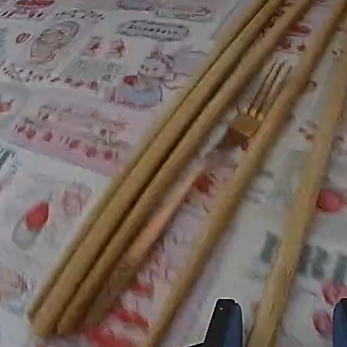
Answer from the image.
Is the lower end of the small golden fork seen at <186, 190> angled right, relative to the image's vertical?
no

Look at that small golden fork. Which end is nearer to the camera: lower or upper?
lower

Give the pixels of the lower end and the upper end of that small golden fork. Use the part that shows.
<87, 318> and <291, 67>

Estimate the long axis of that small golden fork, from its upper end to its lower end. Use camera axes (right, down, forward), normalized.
x=-0.61, y=0.71, z=-0.35

